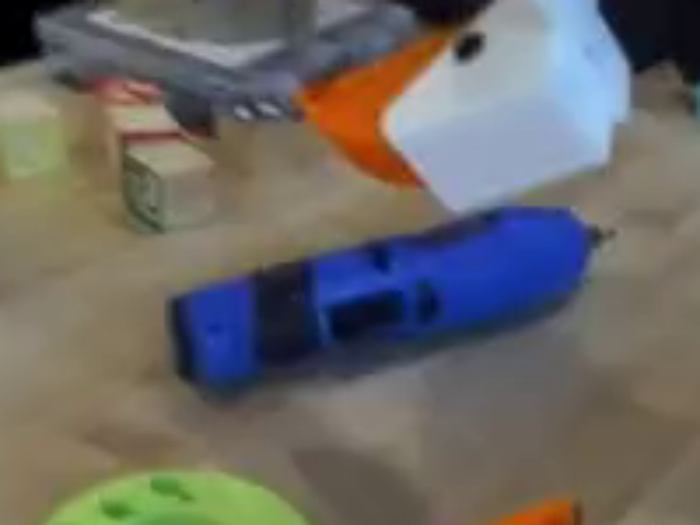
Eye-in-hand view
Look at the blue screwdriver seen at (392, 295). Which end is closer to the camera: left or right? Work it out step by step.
Ends: right (606, 243); left (170, 348)
Axis, left to right (right, down, forward): [0.87, -0.21, 0.44]
Result: The left end
